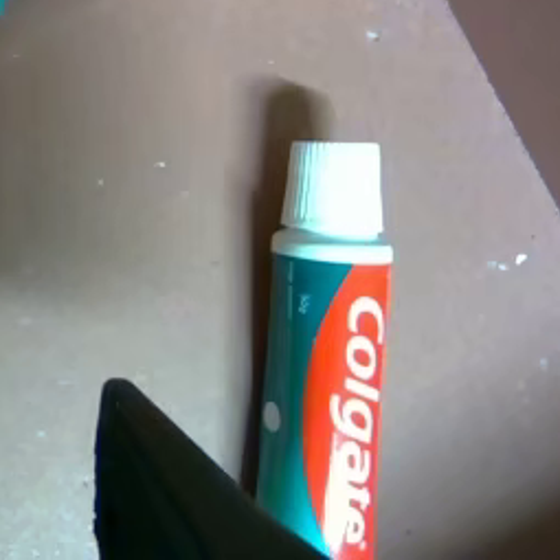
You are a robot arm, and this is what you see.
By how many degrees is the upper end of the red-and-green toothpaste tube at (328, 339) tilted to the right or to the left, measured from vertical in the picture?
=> 4 degrees right.
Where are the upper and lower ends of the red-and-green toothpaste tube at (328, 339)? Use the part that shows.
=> (341, 142) and (312, 552)
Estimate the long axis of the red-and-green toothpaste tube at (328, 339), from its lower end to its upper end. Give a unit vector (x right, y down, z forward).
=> x=0.10, y=-0.99, z=-0.05
